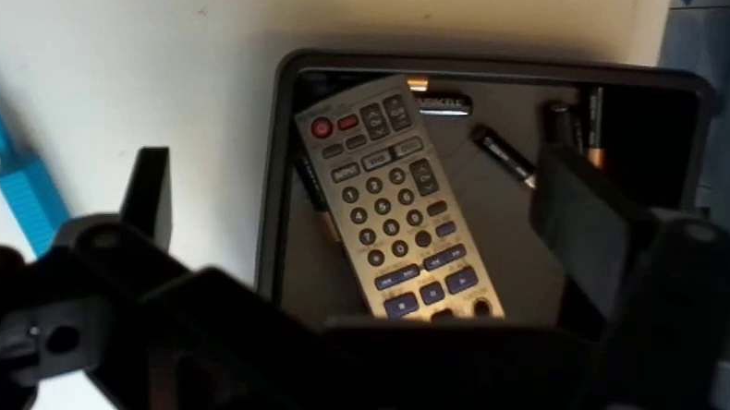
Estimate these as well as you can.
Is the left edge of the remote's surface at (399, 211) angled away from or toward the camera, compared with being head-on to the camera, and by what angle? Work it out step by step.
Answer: Normal (right, down, forward): [0.23, 0.04, -0.97]
Result: toward by 16°
